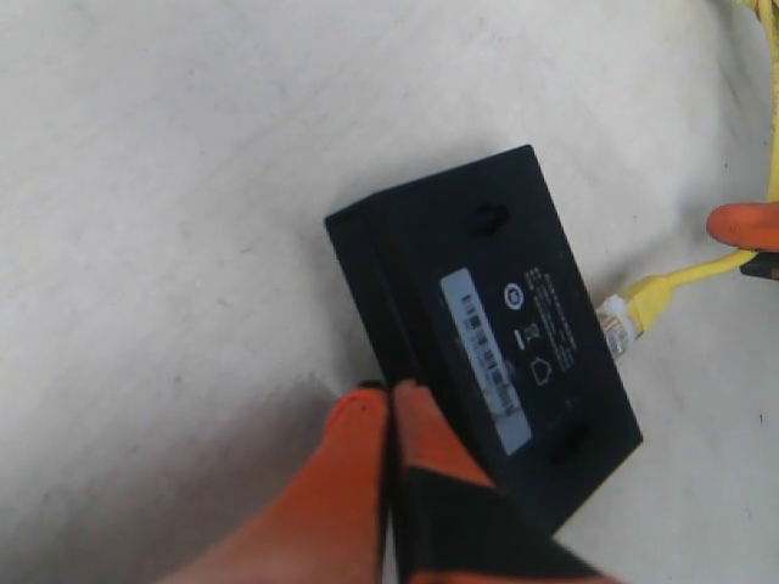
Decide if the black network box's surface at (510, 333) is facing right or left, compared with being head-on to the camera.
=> Right.
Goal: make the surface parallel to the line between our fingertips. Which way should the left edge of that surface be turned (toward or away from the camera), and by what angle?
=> Turn it away from the camera by 36 deg.
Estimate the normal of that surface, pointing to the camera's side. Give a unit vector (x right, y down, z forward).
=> x=0.59, y=-0.14, z=-0.80
